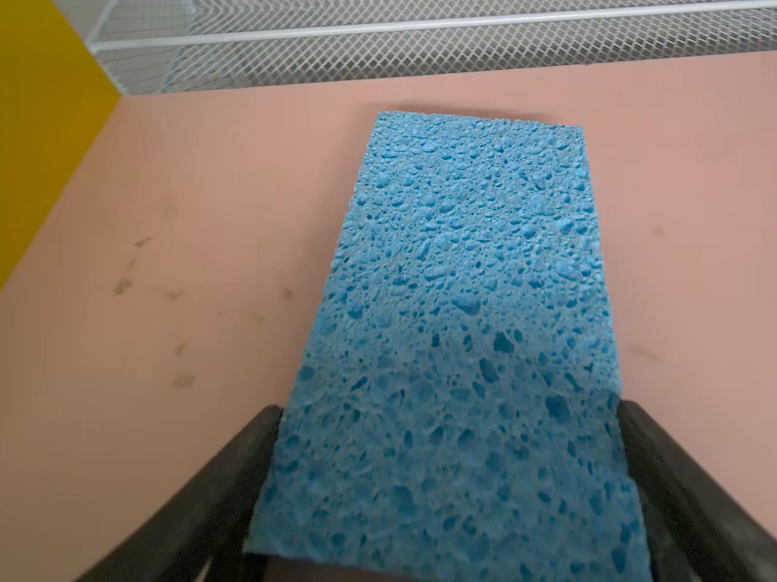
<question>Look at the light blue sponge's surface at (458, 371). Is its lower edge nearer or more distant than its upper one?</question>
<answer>nearer</answer>
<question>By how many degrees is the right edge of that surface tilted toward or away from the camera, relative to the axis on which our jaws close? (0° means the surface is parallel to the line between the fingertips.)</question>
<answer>0°</answer>
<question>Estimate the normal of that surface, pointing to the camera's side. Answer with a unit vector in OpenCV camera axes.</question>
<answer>x=-0.12, y=-0.46, z=-0.88</answer>
